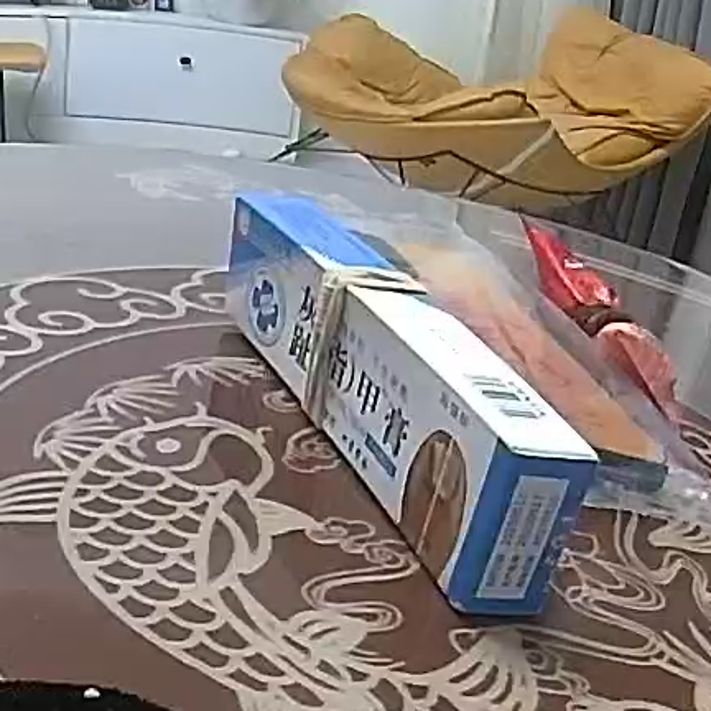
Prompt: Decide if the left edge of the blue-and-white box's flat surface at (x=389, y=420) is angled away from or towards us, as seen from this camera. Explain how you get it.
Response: Normal (right, down, forward): [-0.88, 0.01, -0.47]
Result: Away from us.

